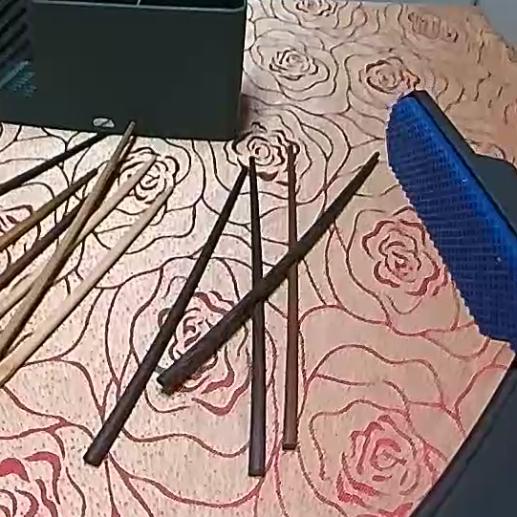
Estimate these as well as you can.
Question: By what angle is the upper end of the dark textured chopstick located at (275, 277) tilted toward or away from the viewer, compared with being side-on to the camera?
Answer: 42 deg away from the viewer

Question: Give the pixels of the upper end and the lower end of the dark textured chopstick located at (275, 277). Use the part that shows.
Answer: (377, 155) and (161, 388)

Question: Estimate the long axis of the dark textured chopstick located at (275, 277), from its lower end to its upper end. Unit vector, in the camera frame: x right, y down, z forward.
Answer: x=0.53, y=-0.57, z=0.63

